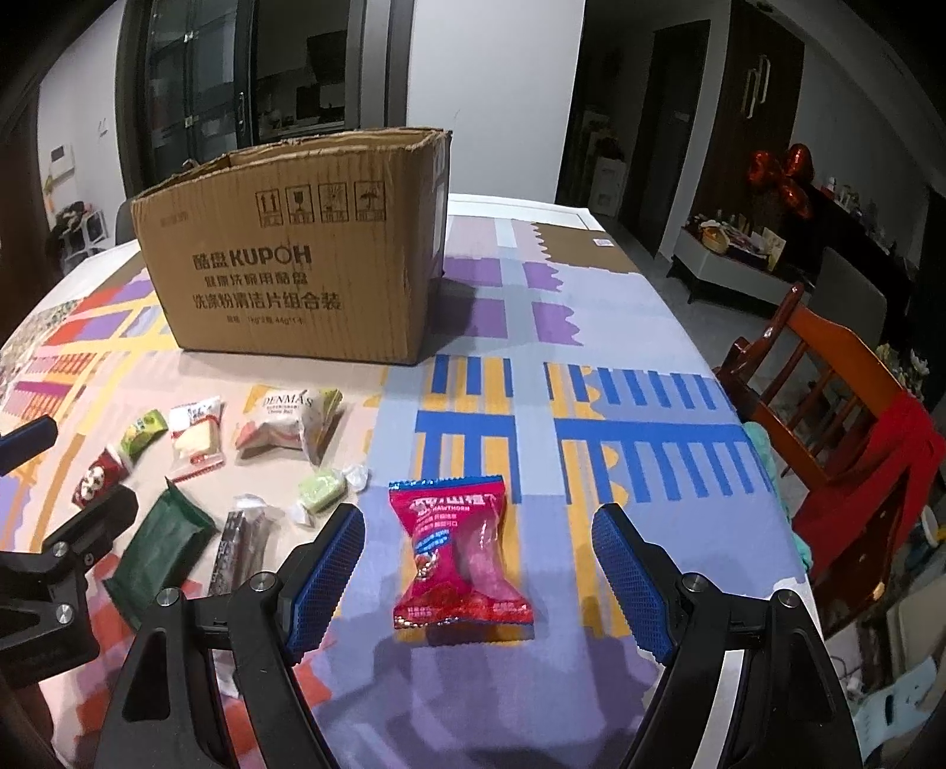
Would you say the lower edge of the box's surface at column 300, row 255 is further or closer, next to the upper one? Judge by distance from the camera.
Further
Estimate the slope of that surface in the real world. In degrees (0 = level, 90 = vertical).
89°
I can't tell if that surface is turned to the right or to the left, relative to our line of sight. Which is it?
Left
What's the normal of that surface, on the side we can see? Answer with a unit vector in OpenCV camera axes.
x=-0.08, y=0.70, z=-0.71
